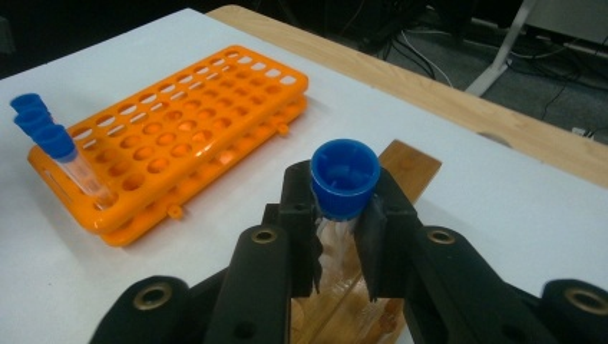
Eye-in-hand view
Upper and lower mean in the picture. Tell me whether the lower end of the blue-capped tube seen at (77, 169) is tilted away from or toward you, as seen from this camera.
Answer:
away from me
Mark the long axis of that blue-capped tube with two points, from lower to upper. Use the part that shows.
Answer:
(110, 206) and (41, 128)
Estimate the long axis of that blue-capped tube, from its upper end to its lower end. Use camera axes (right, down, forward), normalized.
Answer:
[-0.06, 0.59, 0.81]
